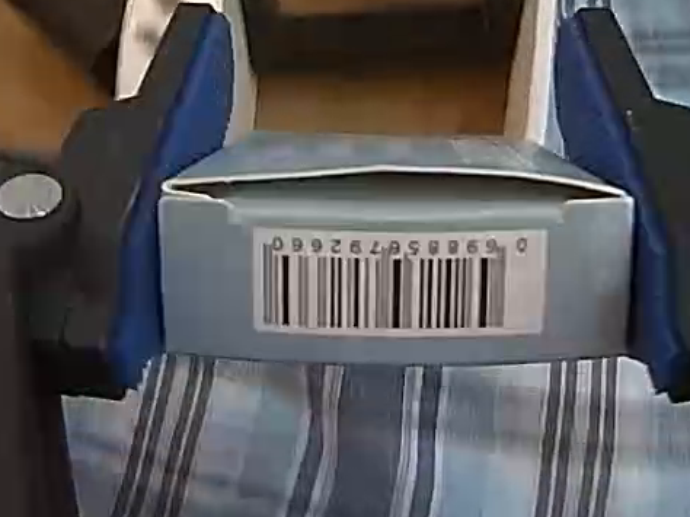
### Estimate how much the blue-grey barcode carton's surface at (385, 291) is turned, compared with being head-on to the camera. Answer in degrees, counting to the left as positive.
3

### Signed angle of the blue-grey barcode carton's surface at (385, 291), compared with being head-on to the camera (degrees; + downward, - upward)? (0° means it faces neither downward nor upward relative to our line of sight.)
16

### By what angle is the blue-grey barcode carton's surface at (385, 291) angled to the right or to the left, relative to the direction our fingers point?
3 degrees left

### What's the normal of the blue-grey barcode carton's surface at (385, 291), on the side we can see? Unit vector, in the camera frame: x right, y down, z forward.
(-0.09, 0.23, -0.97)

